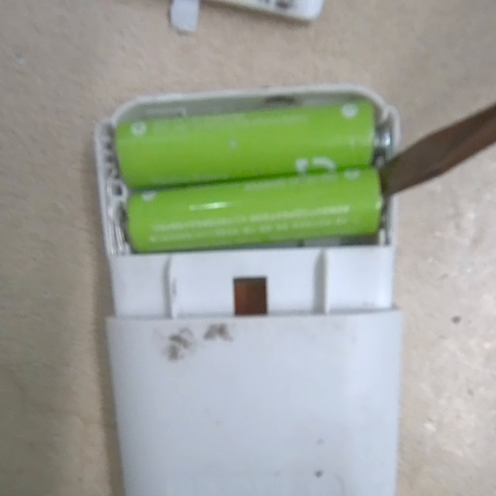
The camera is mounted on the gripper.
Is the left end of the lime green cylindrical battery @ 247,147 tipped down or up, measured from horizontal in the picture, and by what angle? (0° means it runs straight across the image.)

6 degrees down

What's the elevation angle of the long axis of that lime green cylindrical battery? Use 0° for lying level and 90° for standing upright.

0 degrees

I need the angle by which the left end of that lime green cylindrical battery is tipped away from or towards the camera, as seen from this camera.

0 degrees

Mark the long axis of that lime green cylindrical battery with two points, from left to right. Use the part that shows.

118,161 and 376,132

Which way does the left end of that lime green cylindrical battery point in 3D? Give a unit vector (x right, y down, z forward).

x=-0.99, y=0.10, z=0.02

